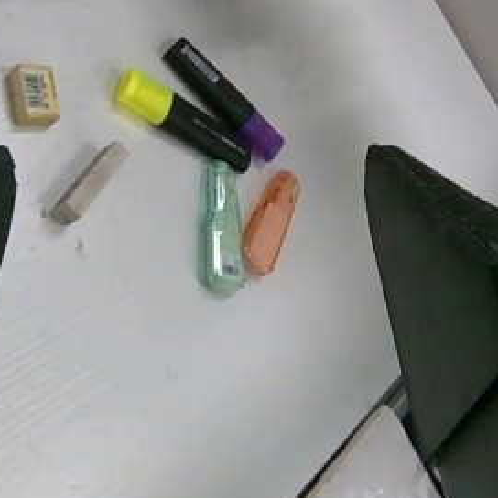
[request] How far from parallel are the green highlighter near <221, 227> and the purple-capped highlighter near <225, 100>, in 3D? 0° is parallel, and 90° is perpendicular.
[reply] 59 degrees
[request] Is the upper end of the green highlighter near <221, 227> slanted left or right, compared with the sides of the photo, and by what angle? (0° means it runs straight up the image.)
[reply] 2 degrees left
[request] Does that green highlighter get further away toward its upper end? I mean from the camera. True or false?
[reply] True
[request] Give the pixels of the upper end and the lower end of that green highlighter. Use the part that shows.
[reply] <219, 161> and <223, 295>
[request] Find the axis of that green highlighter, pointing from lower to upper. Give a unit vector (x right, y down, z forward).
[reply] [-0.05, -0.92, 0.39]
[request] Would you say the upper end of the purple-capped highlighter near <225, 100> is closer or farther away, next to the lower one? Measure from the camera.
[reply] Closer
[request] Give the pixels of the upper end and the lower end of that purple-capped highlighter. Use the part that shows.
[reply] <172, 47> and <278, 153>
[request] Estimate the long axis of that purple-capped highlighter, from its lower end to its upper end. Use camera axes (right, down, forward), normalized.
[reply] [-0.69, -0.66, -0.30]
